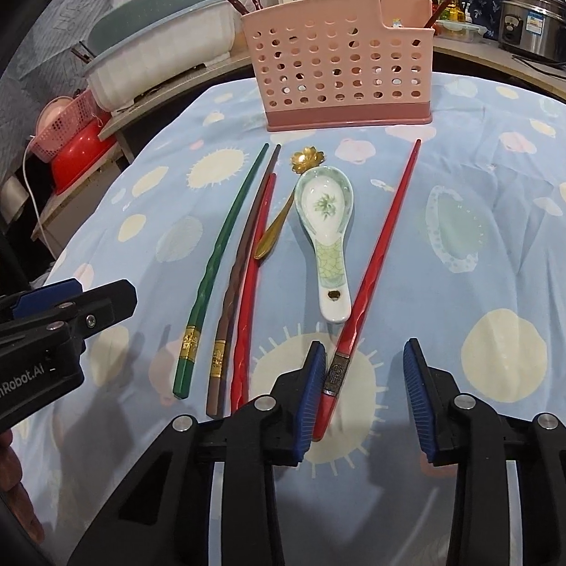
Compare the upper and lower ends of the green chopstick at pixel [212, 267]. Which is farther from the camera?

upper

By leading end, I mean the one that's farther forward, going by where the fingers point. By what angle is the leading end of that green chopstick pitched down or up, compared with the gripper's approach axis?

40° up

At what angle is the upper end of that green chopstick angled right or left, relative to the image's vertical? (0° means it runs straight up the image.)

19° right

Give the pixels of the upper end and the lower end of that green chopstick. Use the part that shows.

[267, 143] and [179, 398]

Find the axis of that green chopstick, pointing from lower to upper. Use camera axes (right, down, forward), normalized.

x=0.15, y=-0.82, z=0.55

